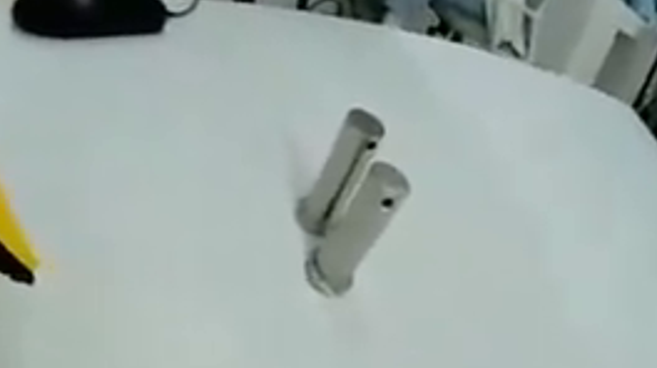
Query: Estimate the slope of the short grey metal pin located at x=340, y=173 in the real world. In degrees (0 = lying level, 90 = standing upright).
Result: 88°.
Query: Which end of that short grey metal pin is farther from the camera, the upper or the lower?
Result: The lower end.
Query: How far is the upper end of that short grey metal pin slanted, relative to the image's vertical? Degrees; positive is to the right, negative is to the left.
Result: 30
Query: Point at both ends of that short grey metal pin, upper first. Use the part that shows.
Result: x=371, y=115 and x=305, y=230
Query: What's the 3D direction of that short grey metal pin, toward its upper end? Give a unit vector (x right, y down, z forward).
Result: [0.43, -0.69, -0.58]
